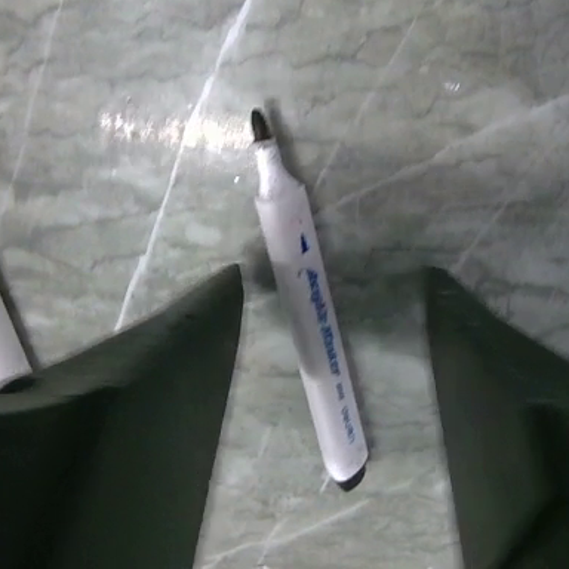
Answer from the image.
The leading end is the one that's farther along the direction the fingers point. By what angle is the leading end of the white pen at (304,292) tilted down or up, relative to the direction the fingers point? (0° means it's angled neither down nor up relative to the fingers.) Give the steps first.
Ends: upper (259,109); lower (352,489)
Axis, lower to upper (right, down, forward): x=-0.23, y=-0.88, z=-0.41
Fingers: x=0.08, y=-0.84, z=0.53
Result: 59 deg up
